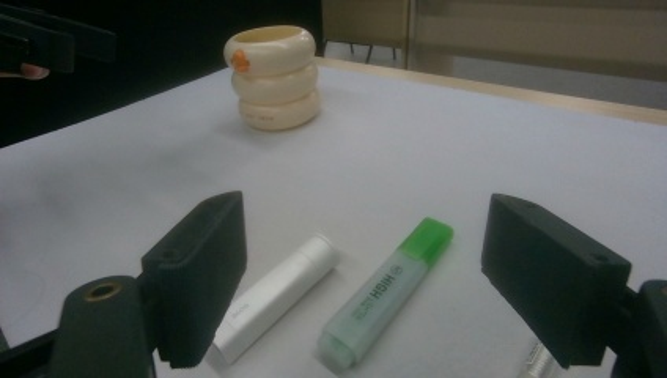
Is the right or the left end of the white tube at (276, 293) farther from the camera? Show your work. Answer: Ends: right (329, 245); left (216, 347)
Axis, left to right (right, down, forward): [0.68, -0.54, 0.50]
Result: the right end
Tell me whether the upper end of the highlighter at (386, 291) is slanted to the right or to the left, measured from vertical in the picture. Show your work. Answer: Ends: upper (443, 222); lower (326, 365)
Result: to the right
